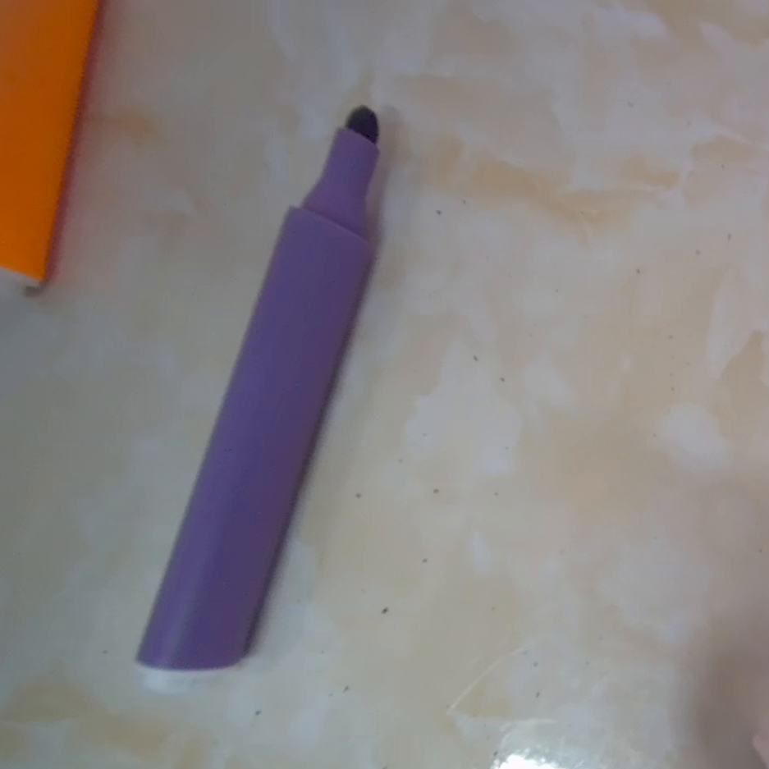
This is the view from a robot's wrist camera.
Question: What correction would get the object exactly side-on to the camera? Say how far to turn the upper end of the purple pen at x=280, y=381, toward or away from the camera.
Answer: Turn it 2 degrees away from the camera.

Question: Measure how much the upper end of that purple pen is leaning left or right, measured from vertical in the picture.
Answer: 18 degrees right.

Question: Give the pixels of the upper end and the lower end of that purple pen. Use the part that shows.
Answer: x=367, y=108 and x=188, y=671

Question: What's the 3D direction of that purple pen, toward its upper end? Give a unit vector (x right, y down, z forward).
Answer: (0.30, -0.95, 0.01)

